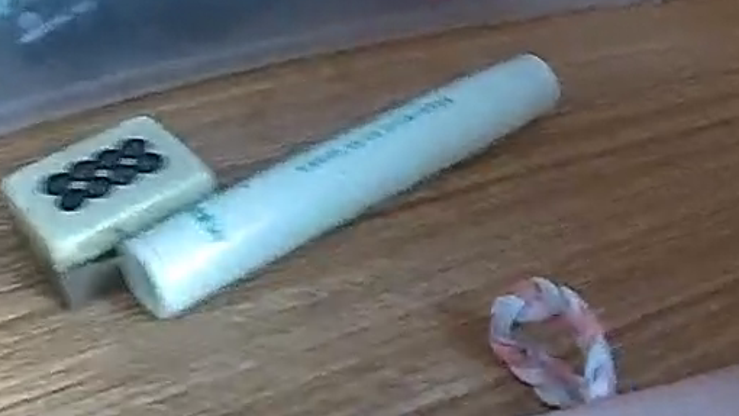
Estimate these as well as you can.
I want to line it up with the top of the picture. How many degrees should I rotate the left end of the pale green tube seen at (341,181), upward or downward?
turn it up by 27°

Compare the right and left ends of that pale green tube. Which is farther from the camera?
right

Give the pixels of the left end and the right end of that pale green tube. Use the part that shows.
(131,292) and (555,76)

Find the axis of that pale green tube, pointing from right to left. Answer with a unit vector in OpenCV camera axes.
(-0.74, 0.40, -0.54)

